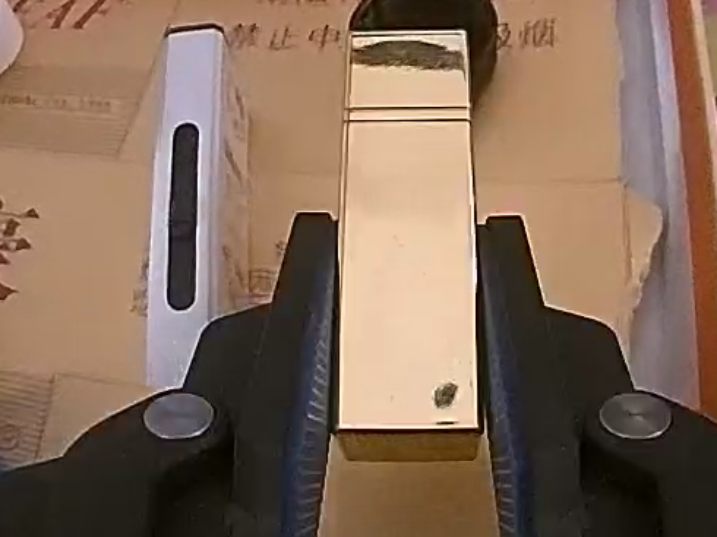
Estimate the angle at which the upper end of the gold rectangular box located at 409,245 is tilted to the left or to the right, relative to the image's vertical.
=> 0 degrees
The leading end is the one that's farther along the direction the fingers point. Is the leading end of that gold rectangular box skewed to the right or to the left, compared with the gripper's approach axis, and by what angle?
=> 0 degrees
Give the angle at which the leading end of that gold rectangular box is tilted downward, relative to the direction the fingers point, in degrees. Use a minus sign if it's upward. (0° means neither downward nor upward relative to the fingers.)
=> -34
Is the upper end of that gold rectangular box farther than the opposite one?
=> yes
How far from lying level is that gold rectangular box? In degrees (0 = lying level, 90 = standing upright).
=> 3 degrees
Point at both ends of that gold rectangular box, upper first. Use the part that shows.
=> 409,31 and 408,459
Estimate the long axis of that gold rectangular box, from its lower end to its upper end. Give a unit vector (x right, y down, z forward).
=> x=0.03, y=-0.91, z=0.41
